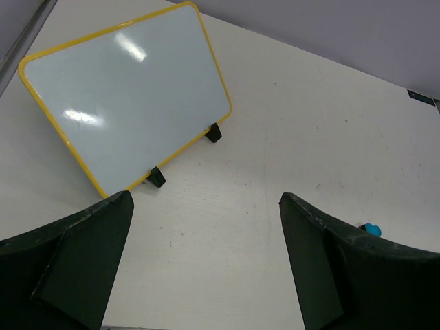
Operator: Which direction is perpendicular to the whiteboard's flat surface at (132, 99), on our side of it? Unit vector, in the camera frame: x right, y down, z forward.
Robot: [0.67, 0.11, -0.73]
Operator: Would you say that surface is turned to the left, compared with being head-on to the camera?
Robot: no
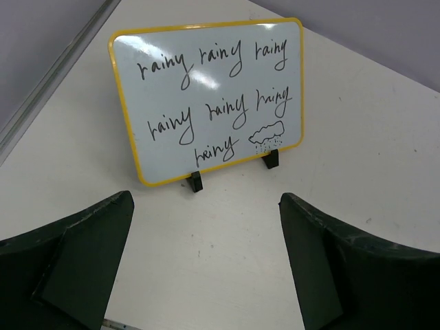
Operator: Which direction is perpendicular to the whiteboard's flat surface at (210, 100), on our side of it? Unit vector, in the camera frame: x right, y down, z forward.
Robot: [0.42, 0.28, -0.86]
